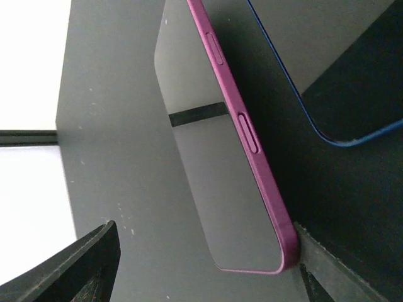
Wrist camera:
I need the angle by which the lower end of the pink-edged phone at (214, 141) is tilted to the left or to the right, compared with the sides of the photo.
Right by 18°
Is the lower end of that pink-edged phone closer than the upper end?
Yes
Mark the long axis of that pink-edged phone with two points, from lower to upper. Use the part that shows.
(259, 279) and (167, 0)
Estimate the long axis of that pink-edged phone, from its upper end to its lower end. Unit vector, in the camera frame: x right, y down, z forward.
[0.29, 0.92, -0.26]
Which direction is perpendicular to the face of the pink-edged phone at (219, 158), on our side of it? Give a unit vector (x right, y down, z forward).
[-0.90, 0.17, -0.39]
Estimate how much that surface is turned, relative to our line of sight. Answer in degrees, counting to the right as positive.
-63
